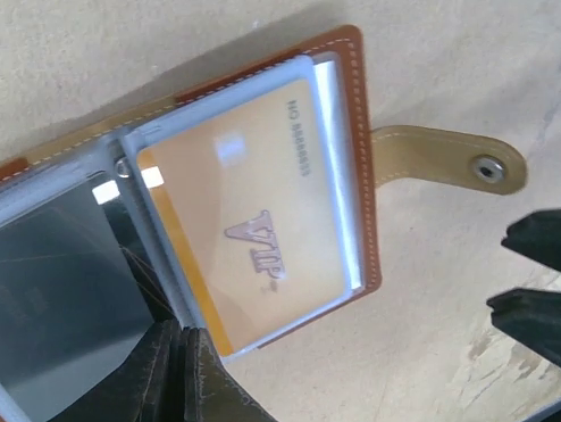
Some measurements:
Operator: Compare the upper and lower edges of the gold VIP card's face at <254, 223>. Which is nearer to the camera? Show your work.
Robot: Normal (right, down, forward): [0.46, 0.39, -0.80]
Result: upper
